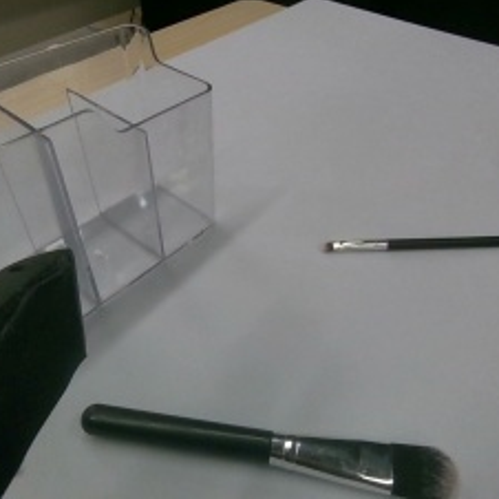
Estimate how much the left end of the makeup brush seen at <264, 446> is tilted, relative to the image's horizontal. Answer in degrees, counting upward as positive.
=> 9
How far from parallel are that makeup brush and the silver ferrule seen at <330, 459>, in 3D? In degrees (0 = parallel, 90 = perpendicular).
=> 1°.
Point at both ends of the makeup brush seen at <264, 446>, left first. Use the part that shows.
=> <82, 416> and <455, 477>
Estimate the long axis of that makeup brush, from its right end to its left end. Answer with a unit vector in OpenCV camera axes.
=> x=-0.99, y=-0.13, z=0.09
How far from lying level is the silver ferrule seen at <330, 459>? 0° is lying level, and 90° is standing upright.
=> 0°.
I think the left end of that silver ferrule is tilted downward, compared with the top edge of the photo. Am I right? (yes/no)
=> No.
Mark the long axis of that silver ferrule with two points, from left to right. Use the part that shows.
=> <270, 450> and <392, 469>
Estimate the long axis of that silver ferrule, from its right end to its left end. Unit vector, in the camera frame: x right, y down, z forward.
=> x=-0.99, y=-0.12, z=0.10
